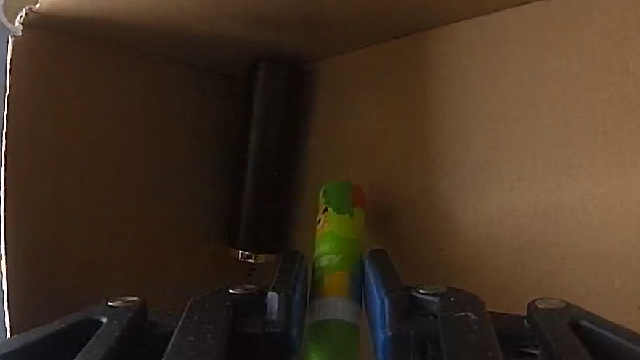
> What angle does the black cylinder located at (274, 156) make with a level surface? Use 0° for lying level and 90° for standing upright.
4 deg
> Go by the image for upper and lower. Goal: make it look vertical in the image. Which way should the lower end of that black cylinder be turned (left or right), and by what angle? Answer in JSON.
{"turn": "right", "degrees": 9}
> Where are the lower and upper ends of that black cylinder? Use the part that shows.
(259, 255) and (289, 58)
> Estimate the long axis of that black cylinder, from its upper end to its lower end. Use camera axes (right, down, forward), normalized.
(-0.15, 0.99, 0.01)
